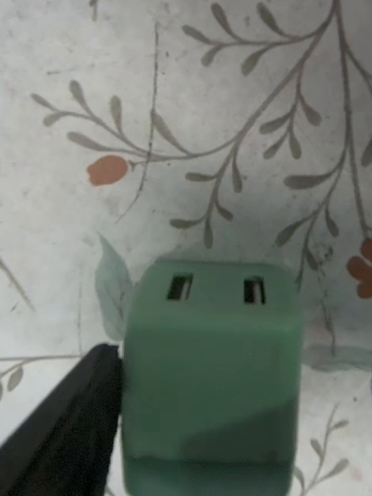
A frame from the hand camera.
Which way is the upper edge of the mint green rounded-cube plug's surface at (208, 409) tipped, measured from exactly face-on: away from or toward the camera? Toward
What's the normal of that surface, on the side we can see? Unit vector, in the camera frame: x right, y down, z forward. x=-0.15, y=0.36, z=-0.92
